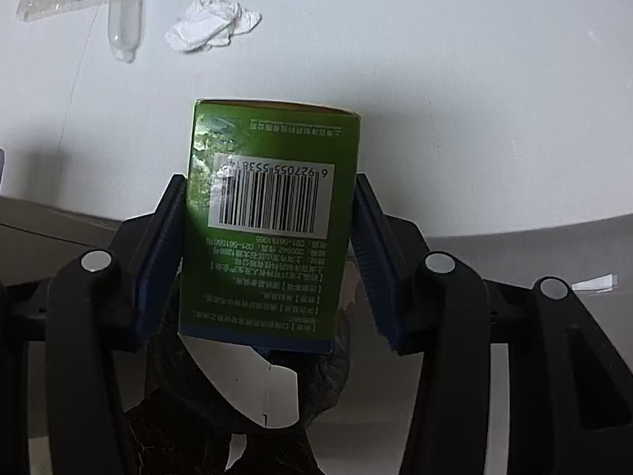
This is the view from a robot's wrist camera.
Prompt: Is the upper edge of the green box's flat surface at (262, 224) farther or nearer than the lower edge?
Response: nearer

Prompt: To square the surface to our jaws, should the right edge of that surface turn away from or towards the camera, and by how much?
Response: turn it away from the camera by 3°

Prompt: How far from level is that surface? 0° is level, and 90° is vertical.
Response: 17°

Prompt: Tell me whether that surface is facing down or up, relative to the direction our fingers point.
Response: up

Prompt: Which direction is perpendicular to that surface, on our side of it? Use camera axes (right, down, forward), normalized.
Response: [0.05, 0.21, -0.98]

